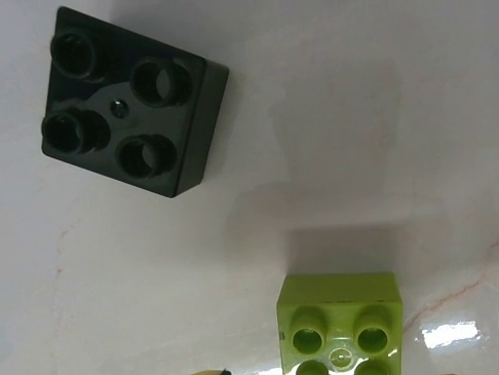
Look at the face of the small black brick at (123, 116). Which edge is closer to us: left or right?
Right
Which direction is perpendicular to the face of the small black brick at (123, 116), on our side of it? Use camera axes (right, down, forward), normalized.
[-0.14, 0.17, -0.97]
